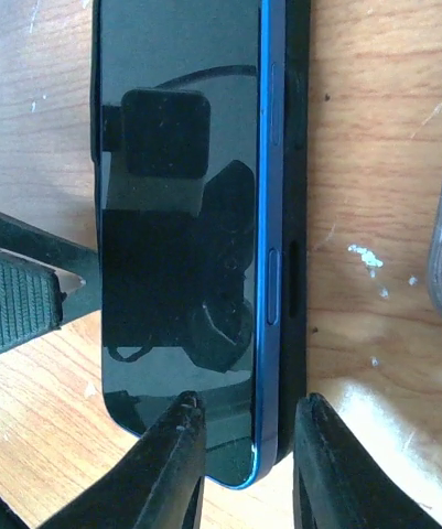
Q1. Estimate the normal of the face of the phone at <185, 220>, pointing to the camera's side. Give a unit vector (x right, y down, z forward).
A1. [-0.67, 0.07, -0.74]

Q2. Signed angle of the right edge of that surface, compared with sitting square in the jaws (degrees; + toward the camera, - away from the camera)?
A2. 37

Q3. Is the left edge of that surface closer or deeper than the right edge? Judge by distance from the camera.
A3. deeper

